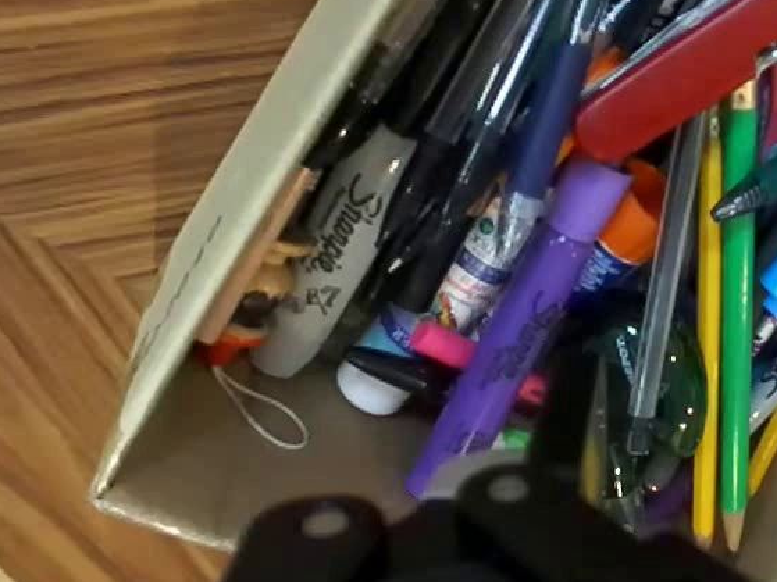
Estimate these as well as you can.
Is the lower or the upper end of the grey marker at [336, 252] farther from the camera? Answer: lower
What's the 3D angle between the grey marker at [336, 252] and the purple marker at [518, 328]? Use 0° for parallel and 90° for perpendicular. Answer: 7 degrees
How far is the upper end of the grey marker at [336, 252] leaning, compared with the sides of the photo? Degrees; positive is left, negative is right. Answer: -23
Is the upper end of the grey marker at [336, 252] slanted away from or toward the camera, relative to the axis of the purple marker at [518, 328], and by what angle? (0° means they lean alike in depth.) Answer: 6 degrees toward
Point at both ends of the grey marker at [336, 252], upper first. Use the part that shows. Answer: [389, 128] and [282, 379]
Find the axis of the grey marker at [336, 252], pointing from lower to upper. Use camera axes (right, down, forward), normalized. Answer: x=0.35, y=-0.81, z=-0.47
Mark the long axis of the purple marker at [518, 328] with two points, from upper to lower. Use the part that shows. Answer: [609, 163] and [423, 500]
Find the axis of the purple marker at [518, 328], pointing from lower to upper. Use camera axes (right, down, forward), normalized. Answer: x=0.41, y=-0.83, z=-0.37
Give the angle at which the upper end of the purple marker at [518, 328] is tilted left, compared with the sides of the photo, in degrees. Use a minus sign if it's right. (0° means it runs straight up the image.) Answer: -29
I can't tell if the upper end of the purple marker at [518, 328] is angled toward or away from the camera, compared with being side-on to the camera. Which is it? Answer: toward
